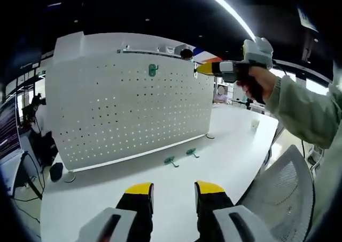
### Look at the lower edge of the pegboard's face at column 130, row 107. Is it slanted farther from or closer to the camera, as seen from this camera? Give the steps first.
Normal (right, down, forward): (0.55, 0.27, -0.79)
Result: farther from the camera

